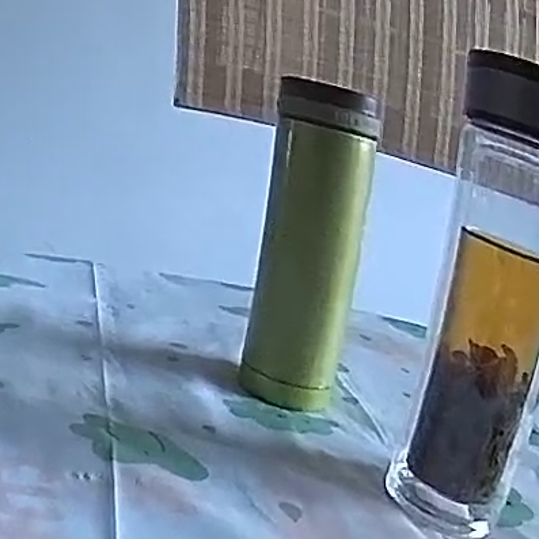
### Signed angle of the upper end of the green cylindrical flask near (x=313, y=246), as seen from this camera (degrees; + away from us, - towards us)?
-7

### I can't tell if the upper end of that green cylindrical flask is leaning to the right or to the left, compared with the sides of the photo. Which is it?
right

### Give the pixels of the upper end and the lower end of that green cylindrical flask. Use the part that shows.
(x=336, y=85) and (x=277, y=407)

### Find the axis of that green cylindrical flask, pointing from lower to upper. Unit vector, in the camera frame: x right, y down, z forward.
x=0.22, y=-0.96, z=-0.16

